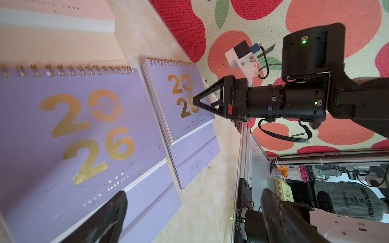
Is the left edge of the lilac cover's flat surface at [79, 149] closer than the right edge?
Yes.

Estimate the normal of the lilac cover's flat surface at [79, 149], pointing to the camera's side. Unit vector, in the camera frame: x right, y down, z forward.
x=0.75, y=-0.21, z=-0.63

